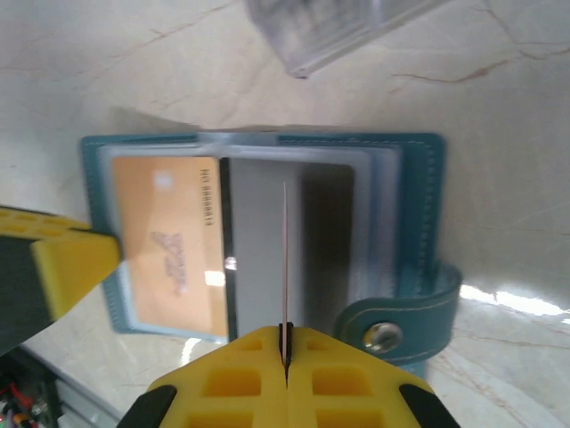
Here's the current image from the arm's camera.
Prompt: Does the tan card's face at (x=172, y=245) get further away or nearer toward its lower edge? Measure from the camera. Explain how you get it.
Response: Normal (right, down, forward): [-0.37, 0.28, -0.89]
Result: further away

